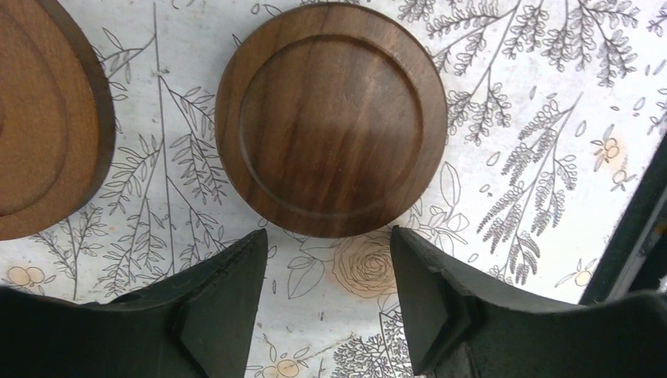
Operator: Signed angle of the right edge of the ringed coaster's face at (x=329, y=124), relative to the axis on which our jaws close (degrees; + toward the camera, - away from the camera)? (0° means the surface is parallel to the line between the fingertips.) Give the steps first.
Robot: Normal (right, down, forward): (0.01, 0.35, -0.94)
Line between the fingertips: (1.00, 0.00, 0.00)
Result: -1
